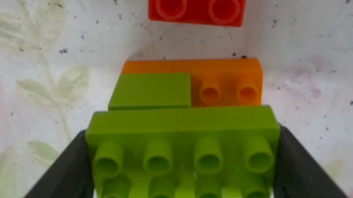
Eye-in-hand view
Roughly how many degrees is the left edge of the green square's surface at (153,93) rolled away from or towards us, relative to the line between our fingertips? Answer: away by 2°
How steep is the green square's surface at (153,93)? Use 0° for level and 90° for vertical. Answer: 89°
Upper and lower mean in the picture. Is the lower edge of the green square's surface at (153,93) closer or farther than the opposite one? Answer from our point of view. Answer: closer
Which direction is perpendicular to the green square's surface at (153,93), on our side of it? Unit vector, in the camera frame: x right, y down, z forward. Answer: [-0.03, -0.76, -0.65]
